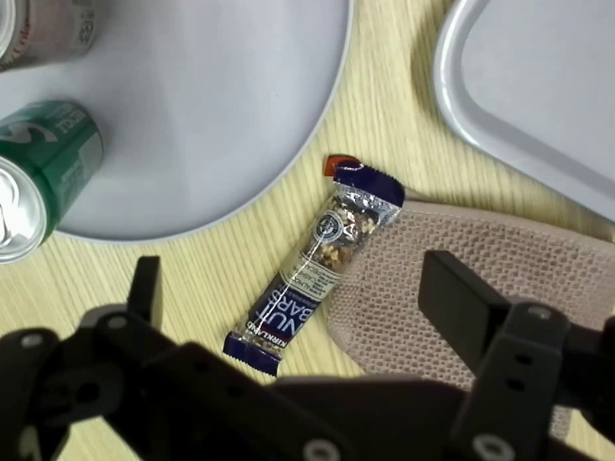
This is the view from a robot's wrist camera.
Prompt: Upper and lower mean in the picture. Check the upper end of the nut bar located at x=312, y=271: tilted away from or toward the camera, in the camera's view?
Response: Toward.

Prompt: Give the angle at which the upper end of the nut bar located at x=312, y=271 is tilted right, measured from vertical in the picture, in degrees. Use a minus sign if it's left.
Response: 37

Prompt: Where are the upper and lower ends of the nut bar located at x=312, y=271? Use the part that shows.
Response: x=385, y=173 and x=242, y=366

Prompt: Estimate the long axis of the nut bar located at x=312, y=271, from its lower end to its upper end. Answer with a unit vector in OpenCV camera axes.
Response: (0.55, -0.79, -0.27)

